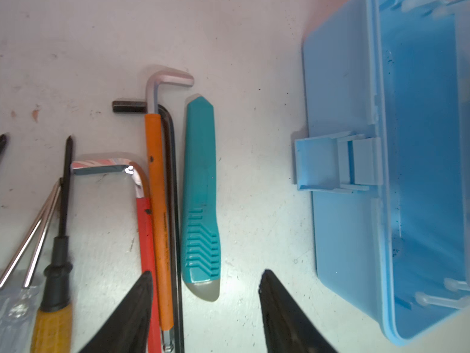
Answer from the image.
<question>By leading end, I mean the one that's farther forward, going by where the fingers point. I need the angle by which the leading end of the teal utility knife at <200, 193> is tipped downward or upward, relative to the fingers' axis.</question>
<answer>Upward by 60 degrees.</answer>
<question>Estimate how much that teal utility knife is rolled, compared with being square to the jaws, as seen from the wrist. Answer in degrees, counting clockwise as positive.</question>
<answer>1</answer>
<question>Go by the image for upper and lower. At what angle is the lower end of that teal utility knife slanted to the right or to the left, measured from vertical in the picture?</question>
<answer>0 degrees.</answer>
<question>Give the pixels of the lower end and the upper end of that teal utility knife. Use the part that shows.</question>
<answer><200, 301> and <201, 96></answer>
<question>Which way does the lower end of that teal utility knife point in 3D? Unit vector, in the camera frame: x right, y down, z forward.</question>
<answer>(0.00, 1.00, -0.02)</answer>
